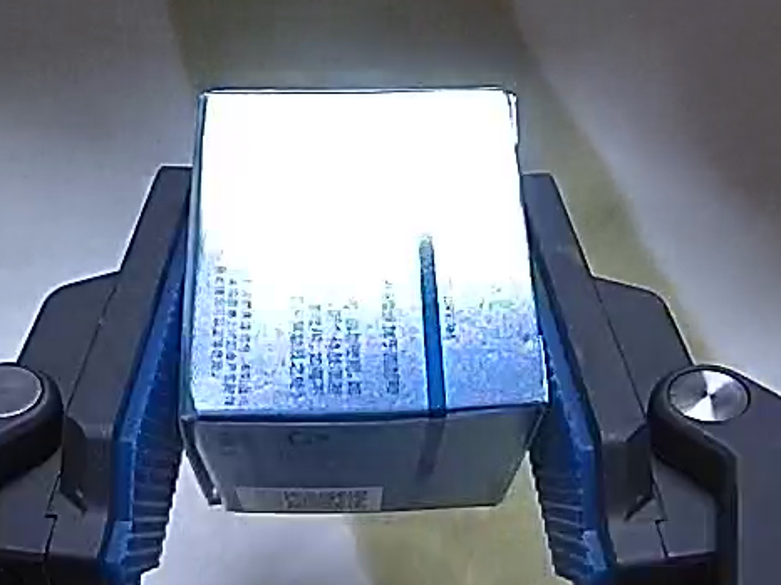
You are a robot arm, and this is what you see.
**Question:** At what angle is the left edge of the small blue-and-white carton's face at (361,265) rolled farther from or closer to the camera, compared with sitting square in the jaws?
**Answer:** closer by 1°

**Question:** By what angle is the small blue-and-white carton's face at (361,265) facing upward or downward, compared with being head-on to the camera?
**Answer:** up by 21°

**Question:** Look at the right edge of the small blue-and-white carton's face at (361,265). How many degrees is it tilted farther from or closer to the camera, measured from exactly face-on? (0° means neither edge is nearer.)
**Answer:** farther by 2°

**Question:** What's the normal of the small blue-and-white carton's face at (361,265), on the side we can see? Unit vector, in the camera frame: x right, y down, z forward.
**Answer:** x=0.05, y=-0.33, z=-0.94

